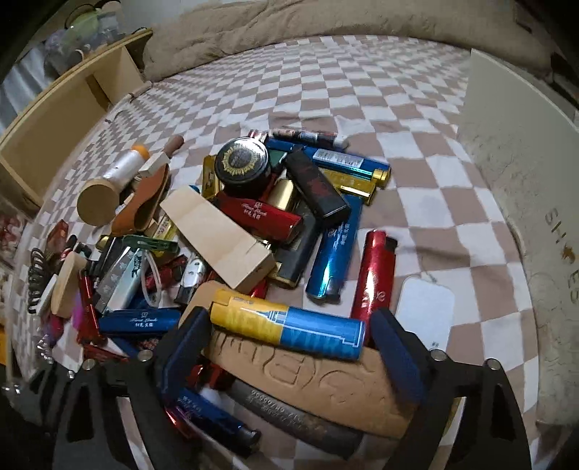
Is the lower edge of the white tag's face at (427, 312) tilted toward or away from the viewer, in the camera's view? Toward the viewer
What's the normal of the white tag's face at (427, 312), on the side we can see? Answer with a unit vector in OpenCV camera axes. x=-0.14, y=-0.51, z=-0.85
